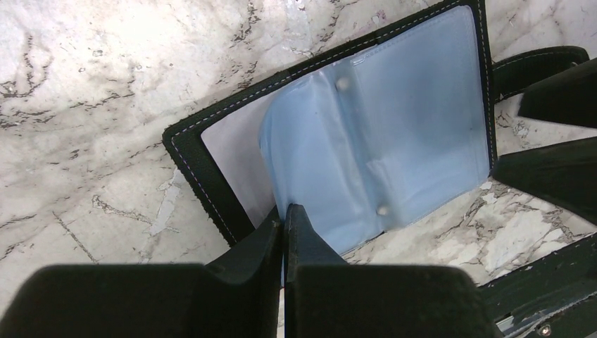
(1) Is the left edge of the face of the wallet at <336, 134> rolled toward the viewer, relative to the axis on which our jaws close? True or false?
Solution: true
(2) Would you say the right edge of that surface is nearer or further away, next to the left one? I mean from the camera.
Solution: further away
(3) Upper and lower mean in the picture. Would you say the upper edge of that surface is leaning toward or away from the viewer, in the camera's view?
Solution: toward
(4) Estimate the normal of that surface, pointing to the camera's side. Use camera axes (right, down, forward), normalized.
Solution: [0.21, 0.33, -0.92]
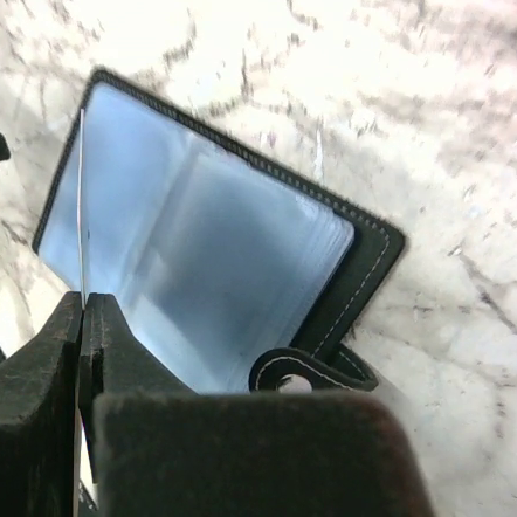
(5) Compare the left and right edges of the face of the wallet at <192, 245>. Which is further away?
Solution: left
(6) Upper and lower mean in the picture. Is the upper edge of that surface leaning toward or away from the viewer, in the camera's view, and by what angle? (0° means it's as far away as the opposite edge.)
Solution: 0 degrees
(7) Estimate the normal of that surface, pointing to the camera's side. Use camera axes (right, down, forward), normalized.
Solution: [-0.52, 0.02, -0.85]
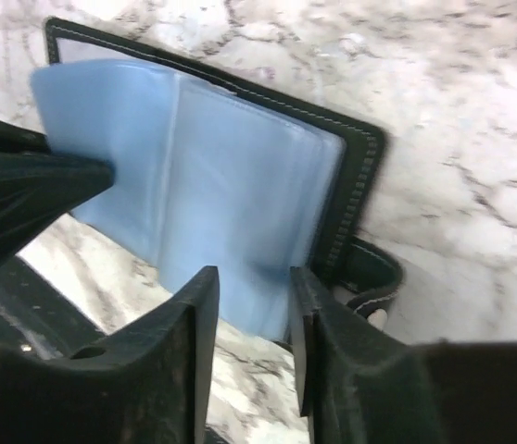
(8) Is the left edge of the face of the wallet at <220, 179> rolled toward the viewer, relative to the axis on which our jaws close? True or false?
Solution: false
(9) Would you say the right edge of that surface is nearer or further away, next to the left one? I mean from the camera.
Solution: nearer
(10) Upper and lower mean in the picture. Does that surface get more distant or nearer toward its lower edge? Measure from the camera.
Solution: more distant
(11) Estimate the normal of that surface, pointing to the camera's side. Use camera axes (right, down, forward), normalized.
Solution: [-0.53, 0.29, -0.80]
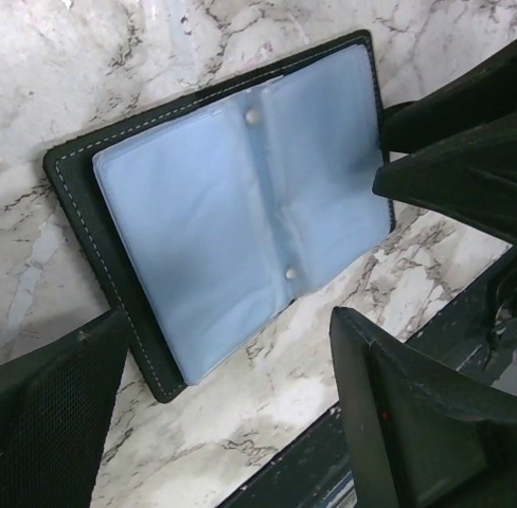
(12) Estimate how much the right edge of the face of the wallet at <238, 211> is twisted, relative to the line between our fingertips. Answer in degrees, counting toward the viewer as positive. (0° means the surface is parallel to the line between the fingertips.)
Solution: -39
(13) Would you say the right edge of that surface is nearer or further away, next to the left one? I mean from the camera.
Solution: further away
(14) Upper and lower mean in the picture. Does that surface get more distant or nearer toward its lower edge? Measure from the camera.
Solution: more distant
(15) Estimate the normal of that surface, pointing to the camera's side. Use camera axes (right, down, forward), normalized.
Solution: [0.65, 0.20, -0.73]
